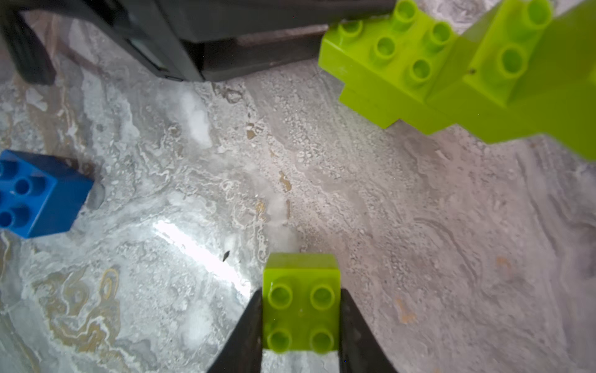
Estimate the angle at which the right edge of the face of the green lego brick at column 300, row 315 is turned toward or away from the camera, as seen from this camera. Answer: 0 degrees
